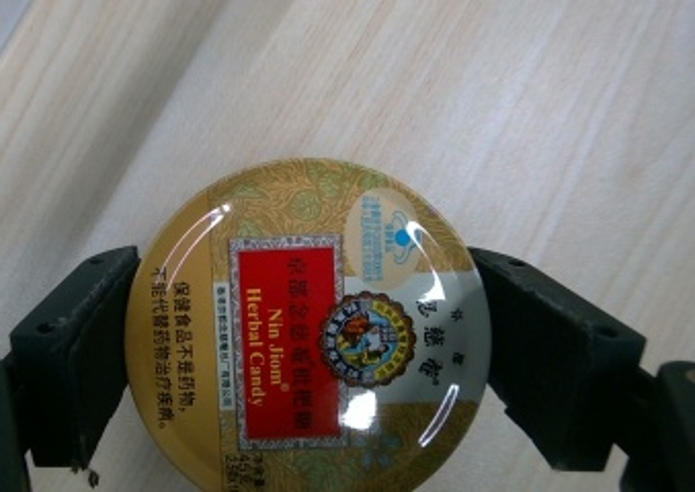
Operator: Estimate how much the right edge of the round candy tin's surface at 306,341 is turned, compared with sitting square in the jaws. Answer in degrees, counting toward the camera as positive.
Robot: 1
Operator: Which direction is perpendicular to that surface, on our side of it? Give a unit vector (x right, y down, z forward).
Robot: (0.17, -0.05, -0.98)
